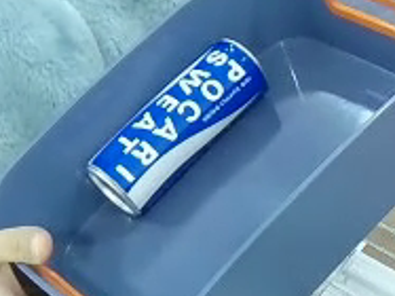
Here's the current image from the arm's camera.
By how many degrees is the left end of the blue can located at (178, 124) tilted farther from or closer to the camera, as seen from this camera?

Closer by 16°

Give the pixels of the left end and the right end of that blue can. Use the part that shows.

(107, 195) and (253, 57)

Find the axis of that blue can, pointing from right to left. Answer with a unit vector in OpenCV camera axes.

x=-0.69, y=0.68, z=-0.26

